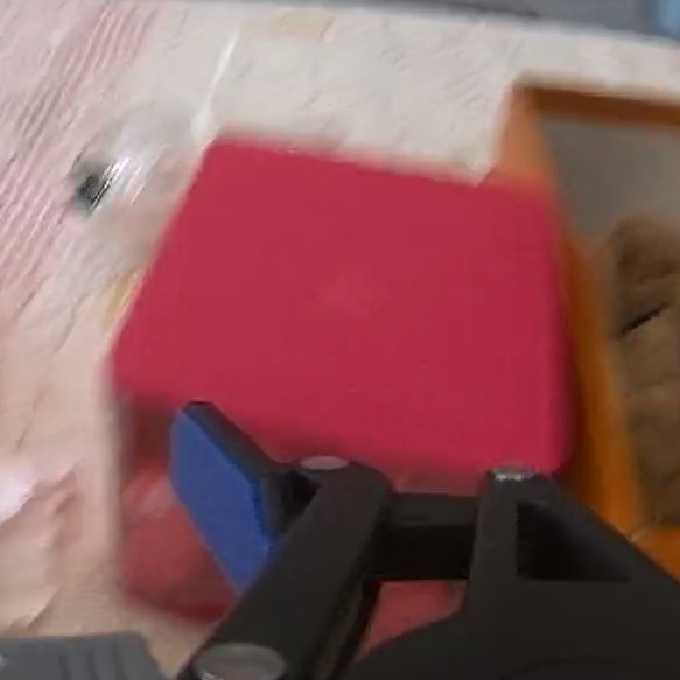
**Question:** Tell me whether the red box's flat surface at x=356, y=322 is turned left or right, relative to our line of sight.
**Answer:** right

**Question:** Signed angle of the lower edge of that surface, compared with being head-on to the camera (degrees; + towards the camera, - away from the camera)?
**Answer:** 45

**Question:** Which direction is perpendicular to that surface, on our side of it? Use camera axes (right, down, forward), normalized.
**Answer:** (0.13, -0.68, -0.72)

